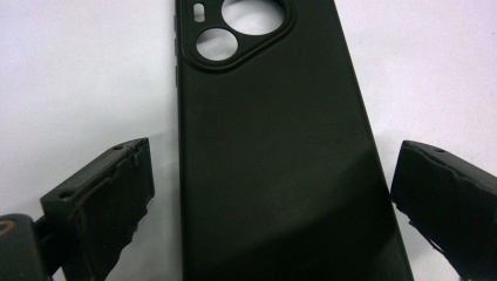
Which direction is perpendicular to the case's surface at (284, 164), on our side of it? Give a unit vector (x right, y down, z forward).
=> [0.03, -0.26, -0.96]
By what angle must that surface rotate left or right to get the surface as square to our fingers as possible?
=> turn it 2 deg left
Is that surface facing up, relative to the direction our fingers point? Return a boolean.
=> true
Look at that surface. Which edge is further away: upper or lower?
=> the upper edge
